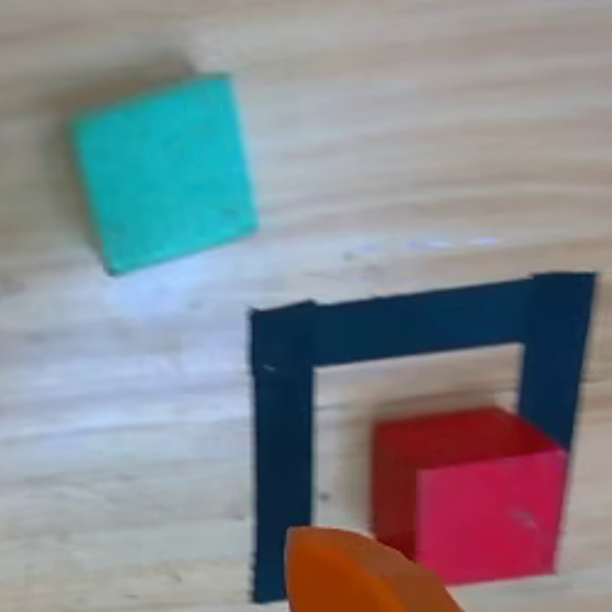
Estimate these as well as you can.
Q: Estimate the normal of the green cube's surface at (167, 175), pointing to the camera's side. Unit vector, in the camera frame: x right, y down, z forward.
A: x=0.27, y=0.20, z=-0.94
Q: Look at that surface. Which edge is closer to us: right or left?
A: The left edge.
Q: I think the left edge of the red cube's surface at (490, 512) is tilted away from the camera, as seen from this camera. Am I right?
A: No.
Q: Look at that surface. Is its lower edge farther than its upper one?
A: Yes.
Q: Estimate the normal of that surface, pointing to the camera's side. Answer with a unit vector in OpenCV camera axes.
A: x=0.27, y=0.23, z=-0.94
